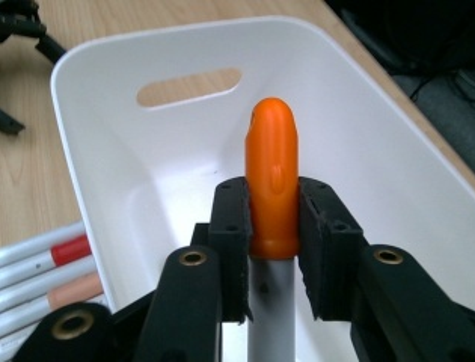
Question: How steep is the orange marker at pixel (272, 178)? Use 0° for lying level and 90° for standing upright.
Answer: 22 degrees

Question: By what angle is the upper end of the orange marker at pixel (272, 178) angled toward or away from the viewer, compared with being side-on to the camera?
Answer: away from the viewer by 11 degrees

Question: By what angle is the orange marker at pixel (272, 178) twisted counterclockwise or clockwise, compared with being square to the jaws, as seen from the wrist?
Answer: 0 degrees

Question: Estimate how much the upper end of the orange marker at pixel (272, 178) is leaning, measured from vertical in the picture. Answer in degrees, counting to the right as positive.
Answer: -1

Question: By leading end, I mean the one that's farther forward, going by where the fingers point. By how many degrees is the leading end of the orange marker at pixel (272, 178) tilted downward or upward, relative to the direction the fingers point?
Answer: upward by 62 degrees

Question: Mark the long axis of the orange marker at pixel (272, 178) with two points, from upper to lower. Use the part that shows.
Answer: (271, 98) and (273, 258)

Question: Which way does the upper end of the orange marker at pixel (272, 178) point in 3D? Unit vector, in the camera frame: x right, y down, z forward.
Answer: x=0.00, y=-0.98, z=0.18

